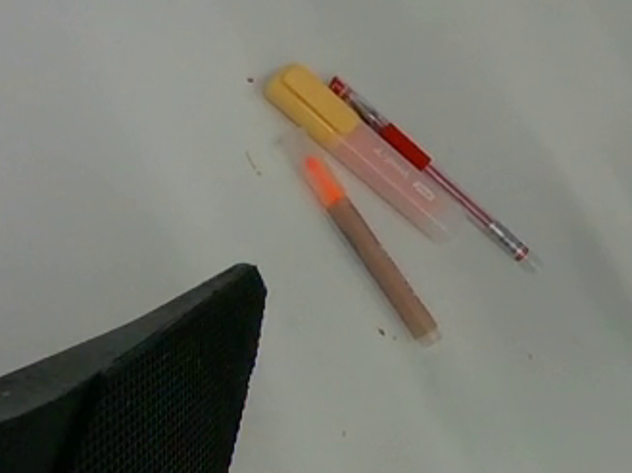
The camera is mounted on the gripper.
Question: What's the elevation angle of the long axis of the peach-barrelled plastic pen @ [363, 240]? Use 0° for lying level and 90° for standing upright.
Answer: 1°

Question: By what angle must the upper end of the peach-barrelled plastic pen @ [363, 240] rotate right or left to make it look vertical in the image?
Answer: turn it right by 35°

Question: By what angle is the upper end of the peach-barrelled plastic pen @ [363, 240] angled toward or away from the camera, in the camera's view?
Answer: away by 6°

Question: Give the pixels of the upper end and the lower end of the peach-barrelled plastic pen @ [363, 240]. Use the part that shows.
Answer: [292, 136] and [433, 342]

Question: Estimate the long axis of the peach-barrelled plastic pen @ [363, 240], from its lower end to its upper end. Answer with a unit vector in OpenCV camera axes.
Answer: x=-0.55, y=-0.82, z=0.14

